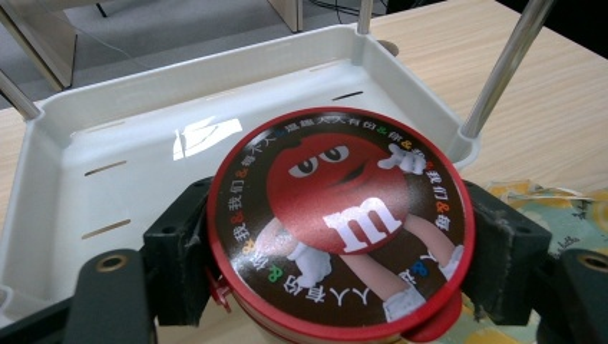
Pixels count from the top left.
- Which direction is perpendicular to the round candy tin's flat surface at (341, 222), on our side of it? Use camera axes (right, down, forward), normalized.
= [-0.01, -0.58, -0.81]
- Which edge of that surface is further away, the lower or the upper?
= Upper
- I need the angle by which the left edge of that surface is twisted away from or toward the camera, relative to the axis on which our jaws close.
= 0 degrees
